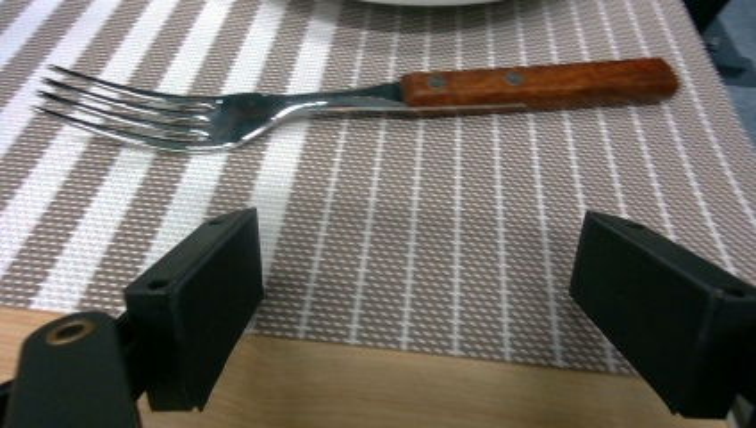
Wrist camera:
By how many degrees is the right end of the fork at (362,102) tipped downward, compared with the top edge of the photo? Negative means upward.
-5
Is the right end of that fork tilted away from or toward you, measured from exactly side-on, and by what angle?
away by 1°
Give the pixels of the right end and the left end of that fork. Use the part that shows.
(677,74) and (42,133)
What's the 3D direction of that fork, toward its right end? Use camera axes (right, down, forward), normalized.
[0.99, -0.10, 0.02]
